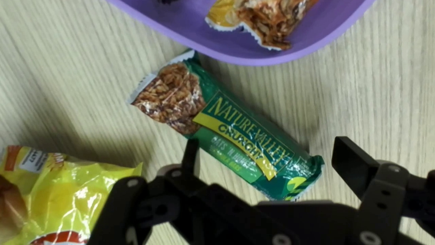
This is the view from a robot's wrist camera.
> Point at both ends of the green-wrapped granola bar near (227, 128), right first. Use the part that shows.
(308, 191) and (149, 68)
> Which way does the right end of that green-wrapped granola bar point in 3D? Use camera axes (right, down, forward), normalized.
(0.77, 0.60, 0.20)
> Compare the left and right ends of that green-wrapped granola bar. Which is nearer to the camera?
the left end
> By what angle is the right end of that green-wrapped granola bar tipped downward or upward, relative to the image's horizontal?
downward by 38°
